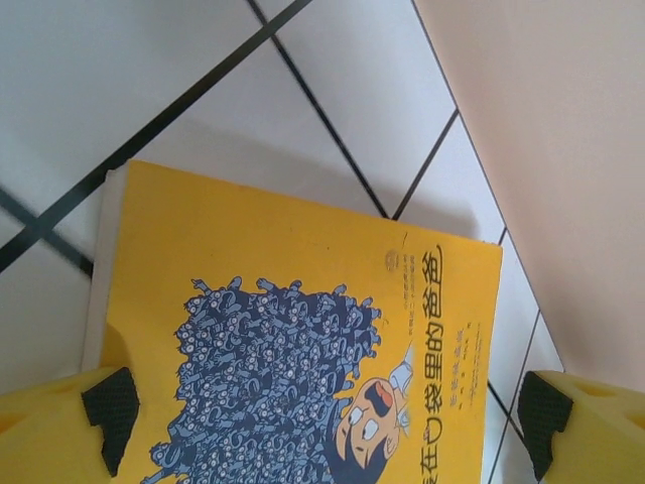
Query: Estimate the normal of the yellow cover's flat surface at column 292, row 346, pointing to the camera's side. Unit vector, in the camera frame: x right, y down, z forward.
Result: x=0.67, y=0.02, z=-0.74
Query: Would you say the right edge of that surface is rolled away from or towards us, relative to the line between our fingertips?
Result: away from us
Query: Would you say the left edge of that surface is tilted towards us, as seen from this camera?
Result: yes
